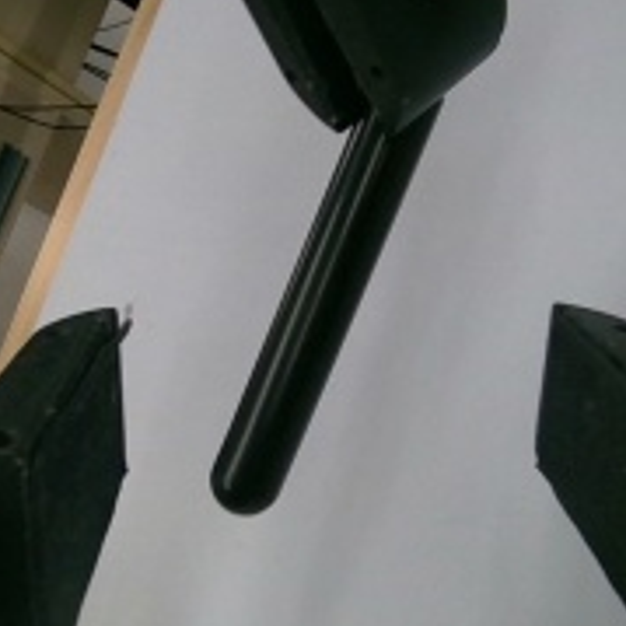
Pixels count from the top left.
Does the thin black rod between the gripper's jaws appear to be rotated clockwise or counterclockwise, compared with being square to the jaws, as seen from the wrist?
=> clockwise
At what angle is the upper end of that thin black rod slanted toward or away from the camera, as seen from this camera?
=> 1° toward
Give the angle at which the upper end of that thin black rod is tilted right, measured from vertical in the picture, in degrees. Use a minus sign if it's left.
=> 22
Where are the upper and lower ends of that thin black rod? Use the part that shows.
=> x=407, y=90 and x=234, y=511
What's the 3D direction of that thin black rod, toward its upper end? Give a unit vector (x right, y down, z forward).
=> [0.38, -0.92, -0.03]
